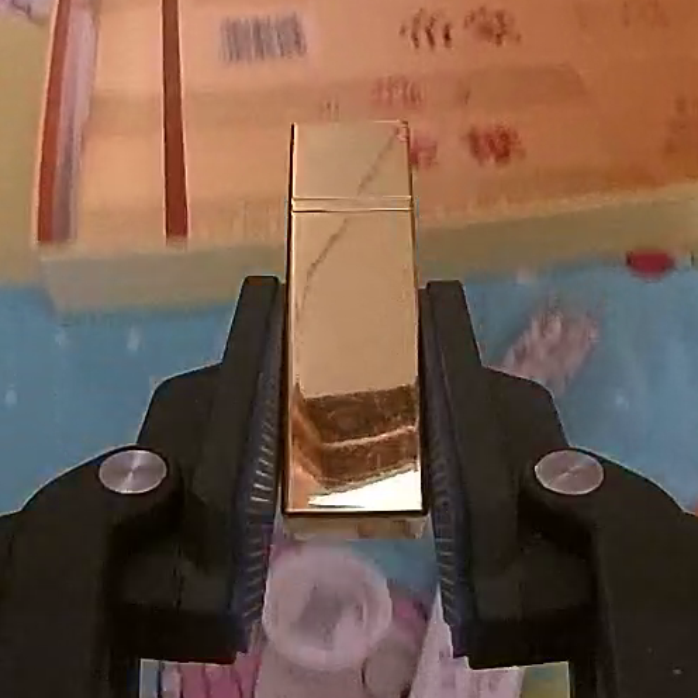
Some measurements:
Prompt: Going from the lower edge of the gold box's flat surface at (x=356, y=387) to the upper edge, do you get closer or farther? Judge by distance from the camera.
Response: farther

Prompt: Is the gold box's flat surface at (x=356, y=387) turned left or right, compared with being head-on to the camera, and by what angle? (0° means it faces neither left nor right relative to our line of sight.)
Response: 1° left

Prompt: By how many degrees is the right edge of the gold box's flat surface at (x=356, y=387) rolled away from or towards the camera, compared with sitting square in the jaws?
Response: 2° towards

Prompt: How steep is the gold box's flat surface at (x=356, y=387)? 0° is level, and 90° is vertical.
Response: 12°

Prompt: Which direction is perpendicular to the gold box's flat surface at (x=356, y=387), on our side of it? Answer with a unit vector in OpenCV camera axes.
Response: x=-0.03, y=-0.31, z=-0.95

